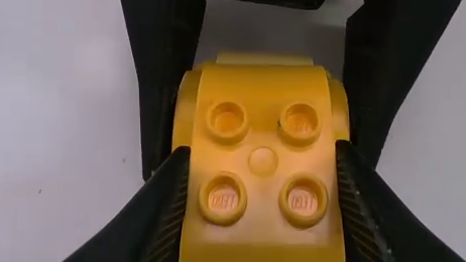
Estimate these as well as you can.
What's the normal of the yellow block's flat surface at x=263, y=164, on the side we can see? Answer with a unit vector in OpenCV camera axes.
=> x=-0.04, y=-0.32, z=-0.95
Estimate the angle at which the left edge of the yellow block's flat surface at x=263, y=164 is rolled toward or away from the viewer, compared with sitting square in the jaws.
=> 2 degrees toward.
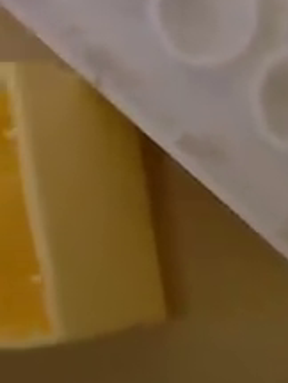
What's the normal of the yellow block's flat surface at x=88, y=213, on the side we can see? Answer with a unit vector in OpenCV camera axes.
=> x=0.82, y=-0.12, z=-0.56
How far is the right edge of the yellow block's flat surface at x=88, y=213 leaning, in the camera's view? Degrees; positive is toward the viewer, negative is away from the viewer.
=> -52
